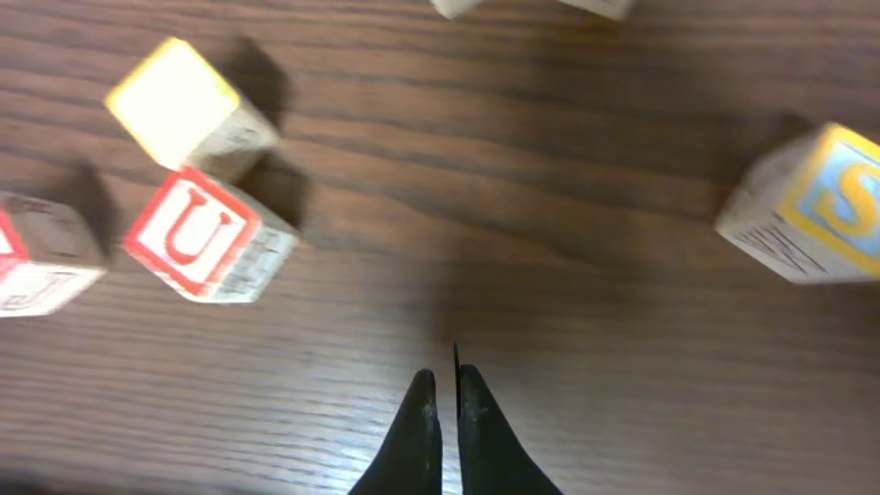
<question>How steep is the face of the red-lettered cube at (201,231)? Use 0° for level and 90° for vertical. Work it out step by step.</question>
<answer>Normal (right, down, forward): x=-0.06, y=-0.09, z=-0.99
Up: x=-0.07, y=-0.12, z=-0.99
Result: 2°.</answer>
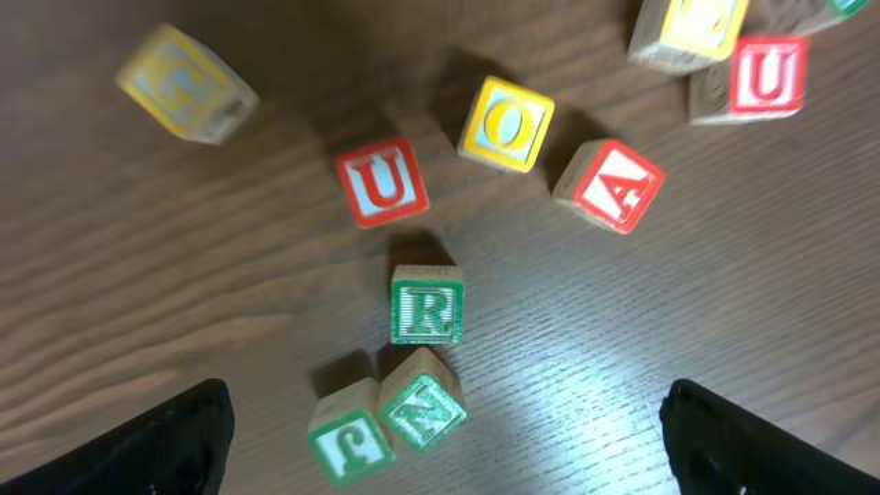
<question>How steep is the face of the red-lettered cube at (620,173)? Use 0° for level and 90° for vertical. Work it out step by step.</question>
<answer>Normal (right, down, forward): x=0.05, y=0.15, z=-0.99
Up: x=0.05, y=0.16, z=-0.99
Result: 0°.</answer>
